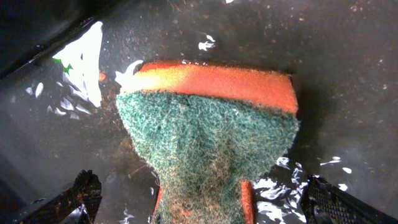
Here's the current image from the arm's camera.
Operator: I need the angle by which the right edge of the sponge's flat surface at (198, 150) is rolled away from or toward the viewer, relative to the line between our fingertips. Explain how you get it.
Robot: Normal (right, down, forward): (-0.11, 0.27, -0.96)
Line between the fingertips: (1.00, 0.01, 0.00)
Result: Toward the viewer by 6°.
